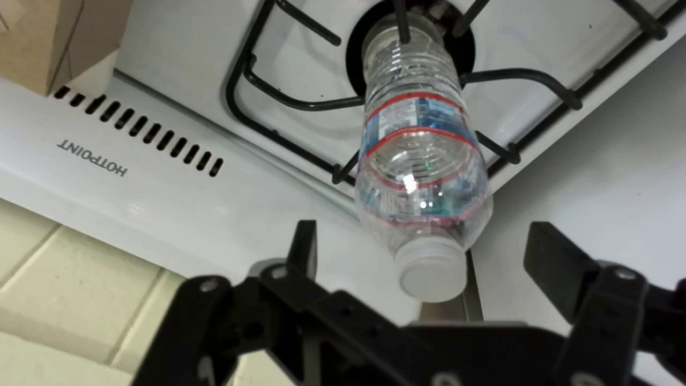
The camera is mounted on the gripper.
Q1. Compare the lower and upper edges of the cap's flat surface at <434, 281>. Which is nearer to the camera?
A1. the upper edge

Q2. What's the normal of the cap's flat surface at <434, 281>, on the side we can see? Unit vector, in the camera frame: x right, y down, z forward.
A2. (-0.06, 0.58, -0.81)

